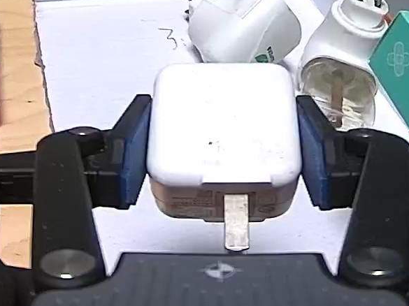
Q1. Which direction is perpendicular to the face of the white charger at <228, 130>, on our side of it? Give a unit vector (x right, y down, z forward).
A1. (-0.07, -0.56, -0.82)

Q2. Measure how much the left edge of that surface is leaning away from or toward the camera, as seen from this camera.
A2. Away by 3 degrees.

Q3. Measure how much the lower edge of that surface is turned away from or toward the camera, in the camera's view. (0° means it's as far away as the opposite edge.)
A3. Toward by 37 degrees.

